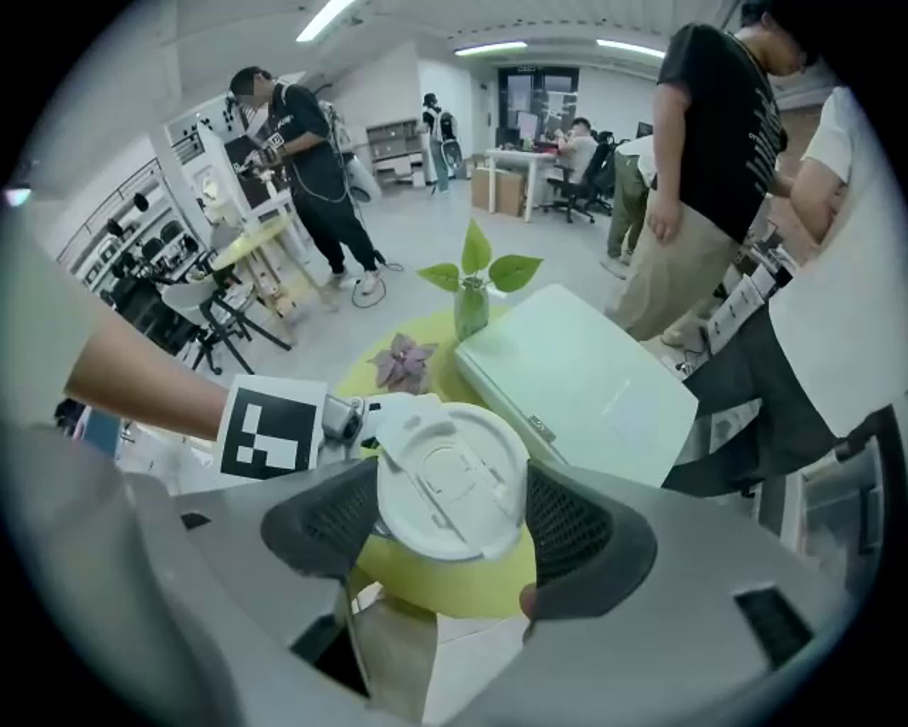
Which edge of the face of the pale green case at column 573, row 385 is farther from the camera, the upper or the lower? the upper edge
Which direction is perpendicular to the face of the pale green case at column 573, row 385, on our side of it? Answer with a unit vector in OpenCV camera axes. [-0.05, -0.52, -0.85]
